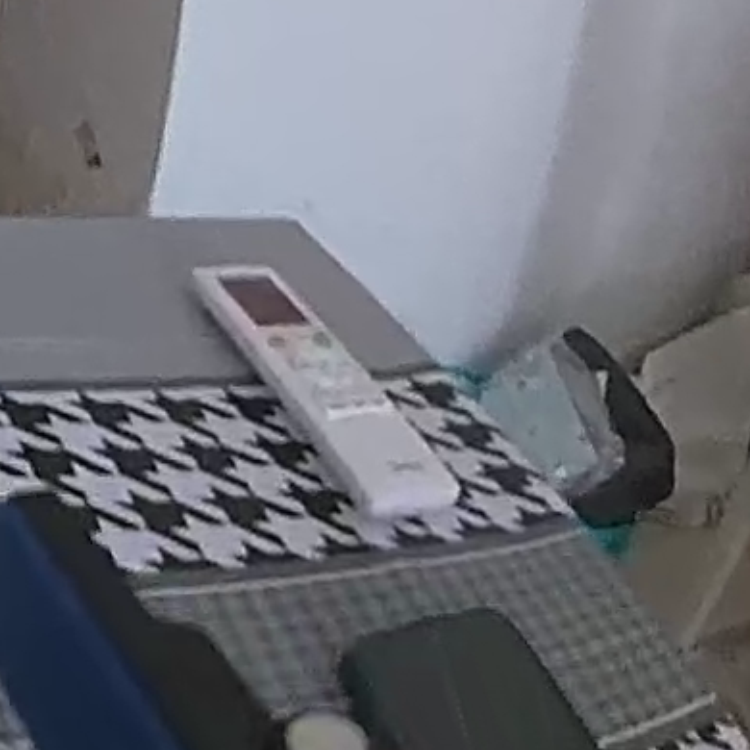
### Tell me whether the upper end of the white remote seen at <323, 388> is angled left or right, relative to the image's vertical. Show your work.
Ends: upper <207, 254>; lower <432, 525>
Result: left

